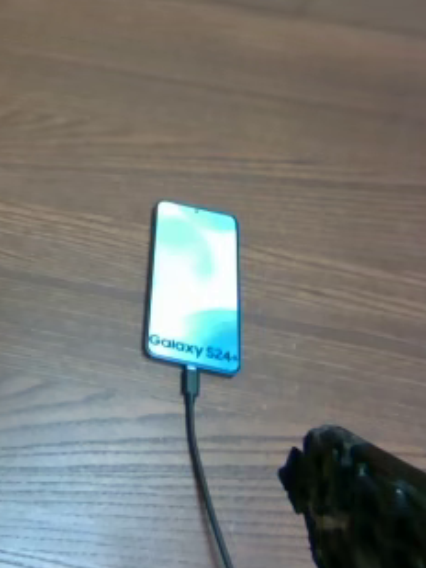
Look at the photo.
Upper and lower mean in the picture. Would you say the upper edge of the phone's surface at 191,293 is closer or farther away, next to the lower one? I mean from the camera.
Farther away.
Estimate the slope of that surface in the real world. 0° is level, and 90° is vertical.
1°.
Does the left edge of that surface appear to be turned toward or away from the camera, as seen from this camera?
Toward the camera.
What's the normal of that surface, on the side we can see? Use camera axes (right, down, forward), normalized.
[0.38, -0.50, -0.78]
